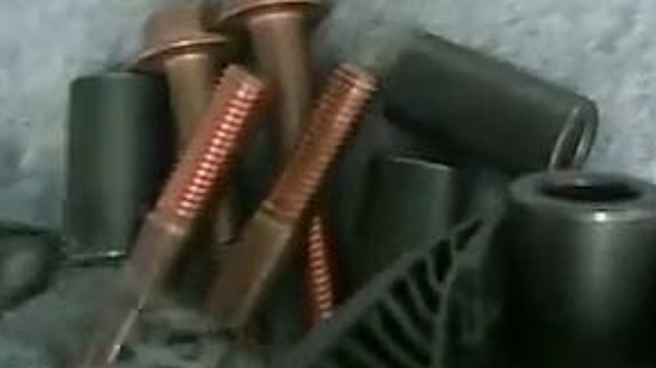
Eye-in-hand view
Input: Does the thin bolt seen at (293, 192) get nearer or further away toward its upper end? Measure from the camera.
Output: nearer
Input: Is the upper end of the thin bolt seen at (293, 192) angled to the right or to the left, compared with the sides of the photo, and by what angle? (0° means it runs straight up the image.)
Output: 30° right
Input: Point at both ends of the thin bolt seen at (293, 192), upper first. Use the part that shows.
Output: (362, 69) and (218, 324)
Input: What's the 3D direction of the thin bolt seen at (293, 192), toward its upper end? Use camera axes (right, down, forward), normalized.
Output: x=0.46, y=-0.88, z=-0.12
